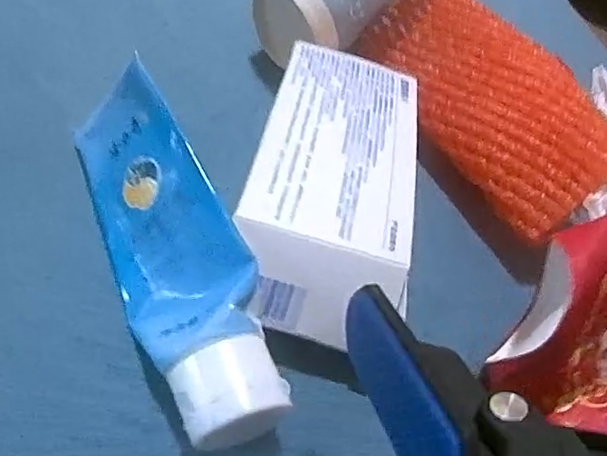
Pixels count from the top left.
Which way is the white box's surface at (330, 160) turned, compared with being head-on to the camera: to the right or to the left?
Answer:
Right
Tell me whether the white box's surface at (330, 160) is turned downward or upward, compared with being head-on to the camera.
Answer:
Up
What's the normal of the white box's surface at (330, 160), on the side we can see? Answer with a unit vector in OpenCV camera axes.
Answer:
[0.21, -0.62, -0.76]
